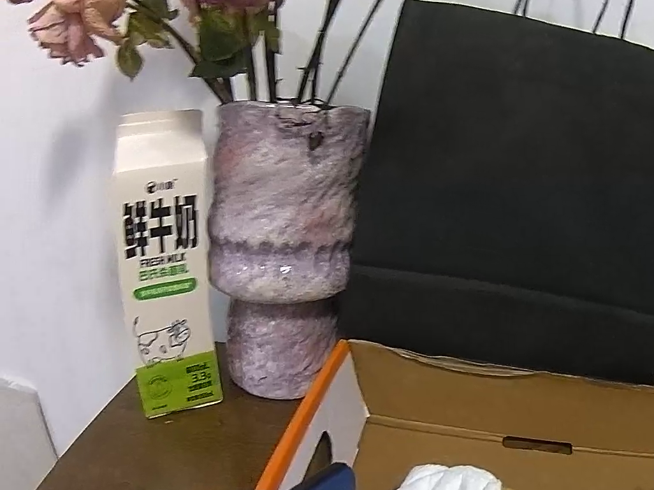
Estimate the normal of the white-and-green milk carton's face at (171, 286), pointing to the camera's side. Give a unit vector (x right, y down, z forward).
(0.38, 0.25, -0.89)
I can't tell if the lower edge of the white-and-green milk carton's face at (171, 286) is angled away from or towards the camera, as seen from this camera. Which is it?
away
